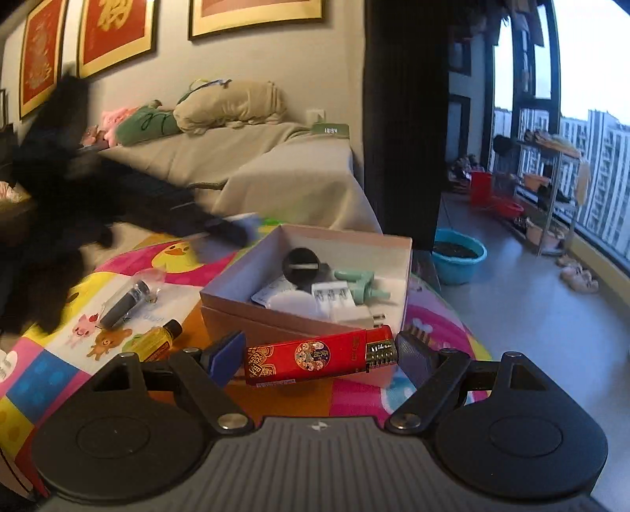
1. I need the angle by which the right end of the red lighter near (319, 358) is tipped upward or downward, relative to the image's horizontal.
10 degrees up.
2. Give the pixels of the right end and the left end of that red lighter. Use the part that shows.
(394, 342) and (244, 370)
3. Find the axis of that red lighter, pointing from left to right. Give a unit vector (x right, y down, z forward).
[0.98, -0.18, 0.04]
